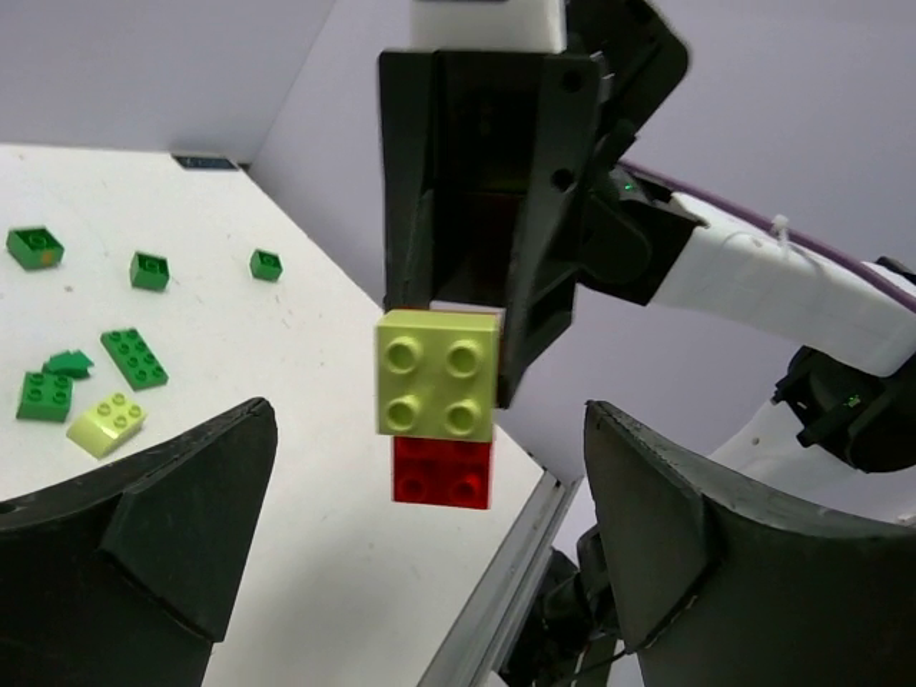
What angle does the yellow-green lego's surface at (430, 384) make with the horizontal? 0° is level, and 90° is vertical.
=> 77 degrees
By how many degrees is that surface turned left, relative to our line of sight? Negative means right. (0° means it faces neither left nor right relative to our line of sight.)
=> 11
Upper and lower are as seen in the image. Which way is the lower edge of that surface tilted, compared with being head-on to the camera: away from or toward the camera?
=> away from the camera
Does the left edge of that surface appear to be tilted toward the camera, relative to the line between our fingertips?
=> no
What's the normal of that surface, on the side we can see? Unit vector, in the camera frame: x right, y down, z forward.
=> x=-0.13, y=0.22, z=-0.97
